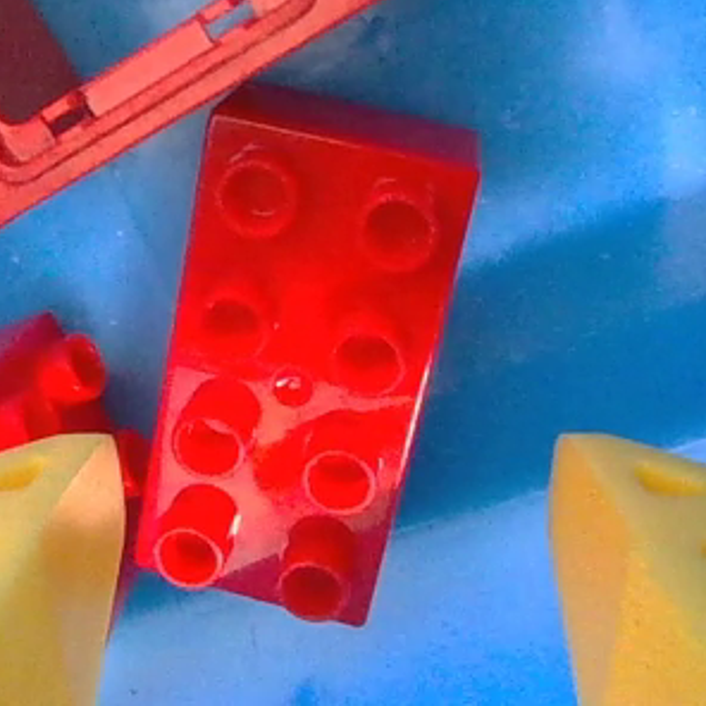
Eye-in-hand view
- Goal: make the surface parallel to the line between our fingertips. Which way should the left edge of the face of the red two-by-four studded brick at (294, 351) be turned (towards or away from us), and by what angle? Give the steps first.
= Normal (right, down, forward): [-0.11, 0.45, -0.89]
Line between the fingertips: [1.00, 0.00, 0.02]
Result: Turn it towards us by 7°.
